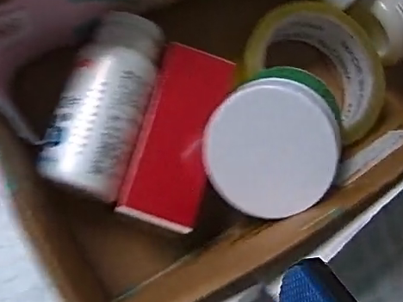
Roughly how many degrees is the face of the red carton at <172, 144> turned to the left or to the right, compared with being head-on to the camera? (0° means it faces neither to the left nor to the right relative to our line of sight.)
12 degrees right

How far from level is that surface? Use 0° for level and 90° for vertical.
2 degrees

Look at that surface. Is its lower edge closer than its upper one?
yes

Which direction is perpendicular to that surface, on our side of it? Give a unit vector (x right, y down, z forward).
[0.26, -0.21, -0.94]

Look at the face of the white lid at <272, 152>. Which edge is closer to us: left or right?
right

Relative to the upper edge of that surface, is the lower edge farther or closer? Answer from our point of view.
farther

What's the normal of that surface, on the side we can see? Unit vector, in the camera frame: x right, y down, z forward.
[-0.31, 0.27, -0.91]

